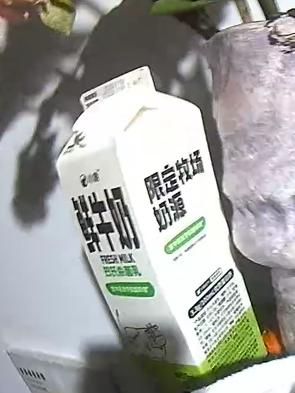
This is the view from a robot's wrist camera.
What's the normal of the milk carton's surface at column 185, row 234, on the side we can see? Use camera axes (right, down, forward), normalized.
[0.62, -0.07, -0.78]
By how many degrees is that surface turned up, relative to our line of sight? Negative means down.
1
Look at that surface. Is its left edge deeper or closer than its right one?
Closer
